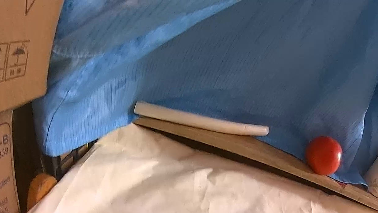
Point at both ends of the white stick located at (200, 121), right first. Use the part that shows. (266, 137) and (134, 110)
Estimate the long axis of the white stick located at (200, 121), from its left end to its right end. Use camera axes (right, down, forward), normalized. [0.97, 0.21, 0.12]
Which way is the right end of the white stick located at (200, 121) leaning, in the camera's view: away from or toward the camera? Away from the camera.
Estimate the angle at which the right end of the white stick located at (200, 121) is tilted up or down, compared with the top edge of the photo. Down by 11°.
